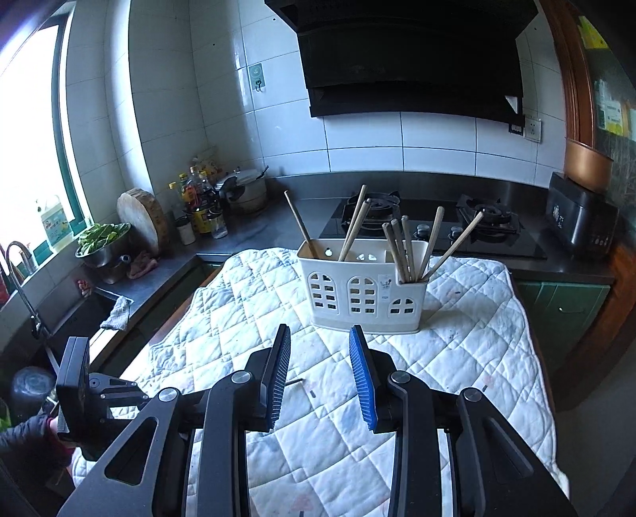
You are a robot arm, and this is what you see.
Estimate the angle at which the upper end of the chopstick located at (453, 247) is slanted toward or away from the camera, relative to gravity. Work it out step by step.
Ends: upper (483, 212); lower (422, 281)
Axis, lower to upper (right, down, forward): (0.32, -0.66, -0.68)
Up: (-0.14, -0.85, -0.51)
Result: 2° away

